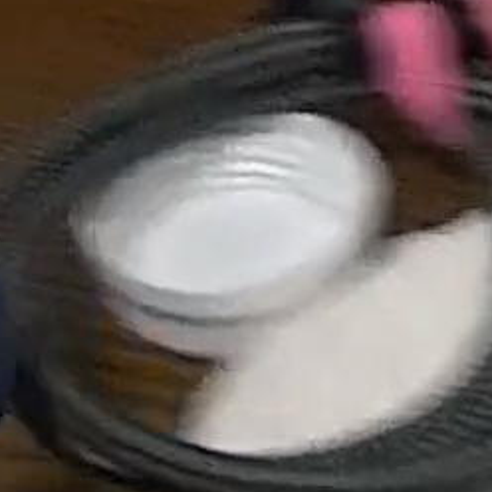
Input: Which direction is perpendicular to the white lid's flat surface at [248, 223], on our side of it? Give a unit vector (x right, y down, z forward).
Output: [-0.17, -0.69, -0.70]
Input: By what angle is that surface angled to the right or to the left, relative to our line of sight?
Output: 13° left
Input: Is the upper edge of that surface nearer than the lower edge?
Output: no
